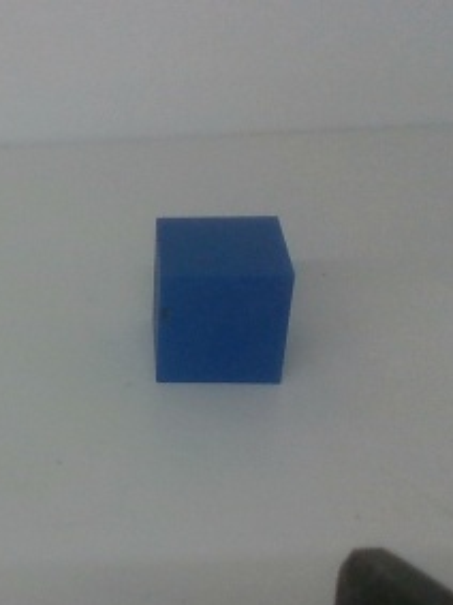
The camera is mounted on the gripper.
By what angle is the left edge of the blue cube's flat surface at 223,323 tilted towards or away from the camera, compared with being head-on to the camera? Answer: 4 degrees towards.
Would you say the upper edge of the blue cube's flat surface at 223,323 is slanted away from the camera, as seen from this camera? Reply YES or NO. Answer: NO
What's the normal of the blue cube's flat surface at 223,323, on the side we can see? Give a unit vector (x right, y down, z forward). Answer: [0.06, 0.56, -0.83]
